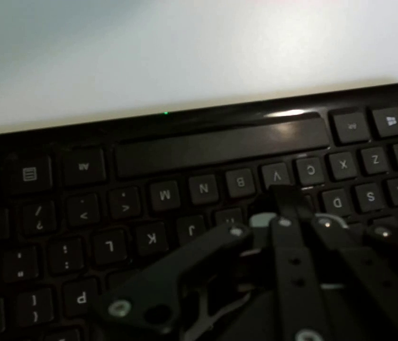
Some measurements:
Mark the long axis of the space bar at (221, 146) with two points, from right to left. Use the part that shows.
(328, 129) and (116, 163)
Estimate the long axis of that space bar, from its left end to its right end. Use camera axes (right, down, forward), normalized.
[0.98, -0.17, 0.11]
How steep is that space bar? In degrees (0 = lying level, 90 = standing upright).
0 deg.
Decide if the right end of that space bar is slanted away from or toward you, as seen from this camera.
Away from me.
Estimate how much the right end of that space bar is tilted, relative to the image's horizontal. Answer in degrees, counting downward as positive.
-9
